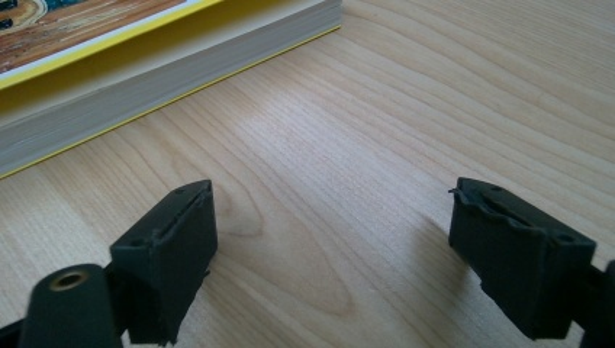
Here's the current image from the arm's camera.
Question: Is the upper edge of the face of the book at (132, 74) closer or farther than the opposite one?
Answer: closer

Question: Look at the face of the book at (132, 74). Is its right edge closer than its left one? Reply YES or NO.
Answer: NO

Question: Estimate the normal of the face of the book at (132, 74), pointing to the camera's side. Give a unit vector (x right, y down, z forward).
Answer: x=0.57, y=0.69, z=-0.45

